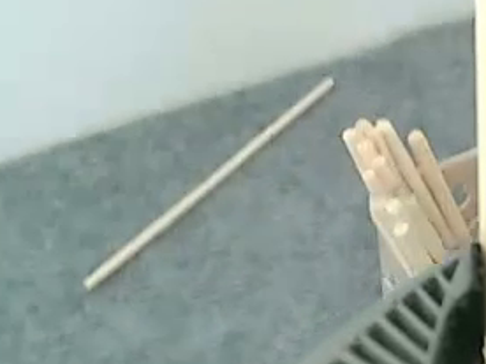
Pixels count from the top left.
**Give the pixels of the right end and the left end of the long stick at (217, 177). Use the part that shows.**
(333, 79) and (86, 288)

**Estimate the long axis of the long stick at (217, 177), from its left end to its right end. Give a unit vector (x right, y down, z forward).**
(0.66, -0.62, 0.42)

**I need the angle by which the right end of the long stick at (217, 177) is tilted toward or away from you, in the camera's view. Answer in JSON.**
{"direction": "away", "degrees": 25}

